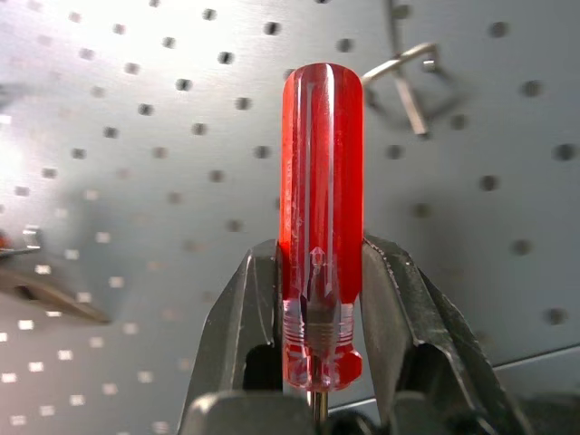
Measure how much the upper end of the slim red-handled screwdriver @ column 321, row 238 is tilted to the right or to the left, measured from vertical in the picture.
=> right by 1 deg
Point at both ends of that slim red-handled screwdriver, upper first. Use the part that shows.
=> column 324, row 63 and column 317, row 420
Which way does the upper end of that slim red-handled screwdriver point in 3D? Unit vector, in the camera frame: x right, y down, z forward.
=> (0.02, -1.00, -0.01)
